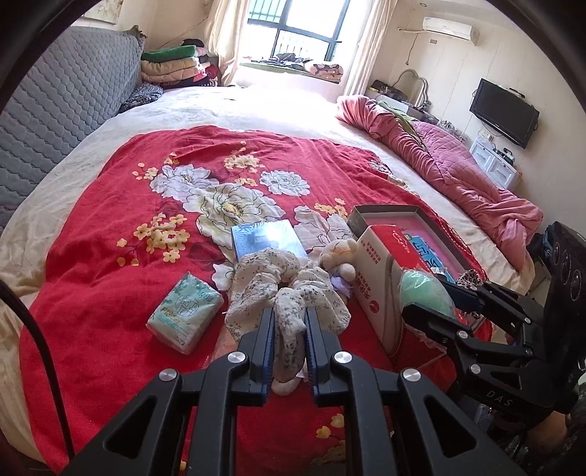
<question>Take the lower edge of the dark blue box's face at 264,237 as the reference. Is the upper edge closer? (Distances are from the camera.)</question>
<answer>No</answer>
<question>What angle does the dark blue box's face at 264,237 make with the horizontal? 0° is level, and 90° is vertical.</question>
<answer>8 deg</answer>
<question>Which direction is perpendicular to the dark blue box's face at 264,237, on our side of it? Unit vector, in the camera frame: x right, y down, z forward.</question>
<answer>[0.11, -0.77, -0.63]</answer>
